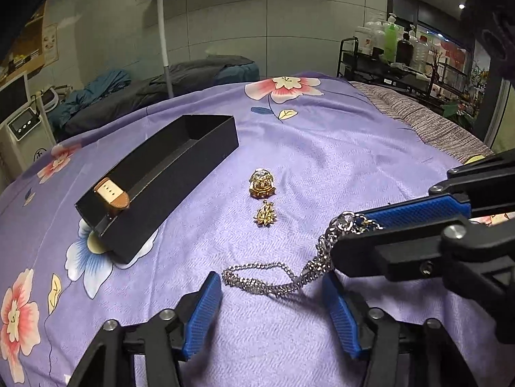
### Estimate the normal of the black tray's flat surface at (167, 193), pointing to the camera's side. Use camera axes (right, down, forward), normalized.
[0.87, 0.25, -0.43]

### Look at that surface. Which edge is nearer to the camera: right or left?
Left.

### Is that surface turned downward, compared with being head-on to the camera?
Yes.

